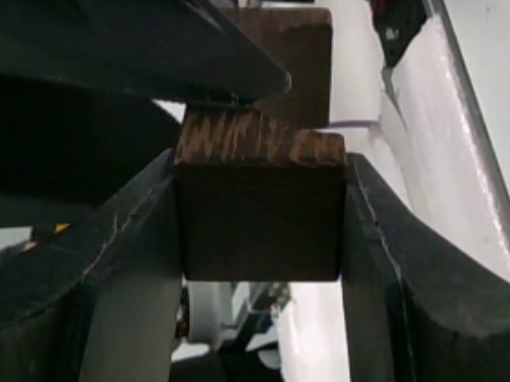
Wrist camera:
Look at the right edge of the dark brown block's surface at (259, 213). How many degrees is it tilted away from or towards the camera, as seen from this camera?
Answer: 6° towards.
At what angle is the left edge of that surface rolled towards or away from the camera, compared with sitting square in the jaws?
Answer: 1° away.
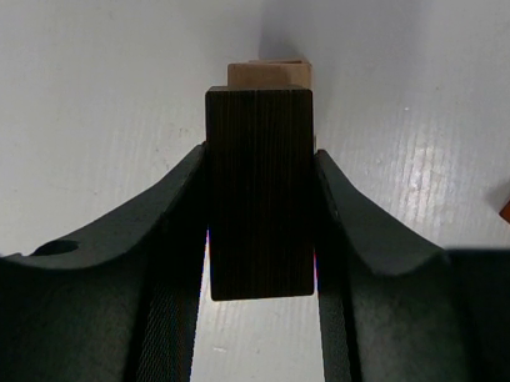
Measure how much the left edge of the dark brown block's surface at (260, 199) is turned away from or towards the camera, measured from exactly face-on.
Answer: 2° towards.
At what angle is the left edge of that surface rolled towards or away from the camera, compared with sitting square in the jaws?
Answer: 5° towards.
